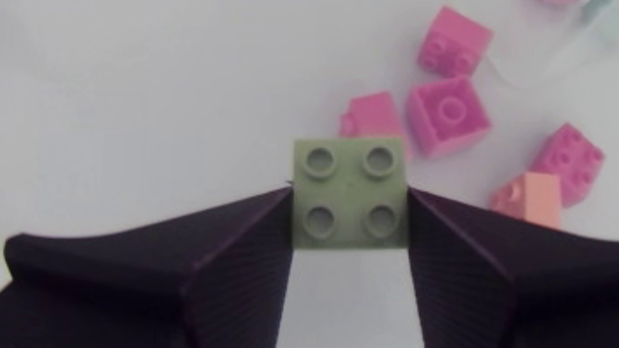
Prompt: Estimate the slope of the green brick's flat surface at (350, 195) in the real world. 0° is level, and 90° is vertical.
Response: 14 deg

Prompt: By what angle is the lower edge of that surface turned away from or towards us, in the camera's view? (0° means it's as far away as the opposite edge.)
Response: towards by 2 deg

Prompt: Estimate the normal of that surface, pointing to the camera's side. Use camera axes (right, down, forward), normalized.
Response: x=-0.13, y=-0.09, z=-0.99

